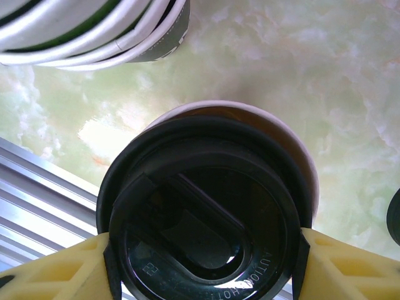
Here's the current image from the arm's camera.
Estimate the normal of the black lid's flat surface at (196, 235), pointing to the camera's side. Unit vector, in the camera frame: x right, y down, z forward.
x=0.04, y=0.21, z=-0.98

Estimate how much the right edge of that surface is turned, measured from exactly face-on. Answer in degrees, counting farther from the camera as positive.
2

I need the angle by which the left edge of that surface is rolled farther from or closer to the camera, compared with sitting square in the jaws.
Closer by 3°

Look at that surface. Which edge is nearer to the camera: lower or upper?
Upper

